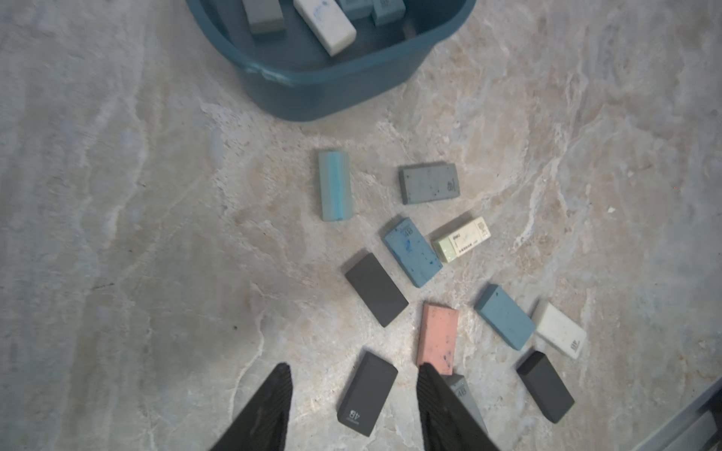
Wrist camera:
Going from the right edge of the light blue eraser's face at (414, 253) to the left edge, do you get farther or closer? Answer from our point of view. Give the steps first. Normal (right, down, forward): [0.18, -0.08, -0.98]
Result: closer
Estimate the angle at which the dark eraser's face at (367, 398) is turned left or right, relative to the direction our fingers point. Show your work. Normal (right, down, forward): [0.19, -0.09, -0.98]
Fingers: [-0.02, -0.44, 0.90]
Result: 12° right
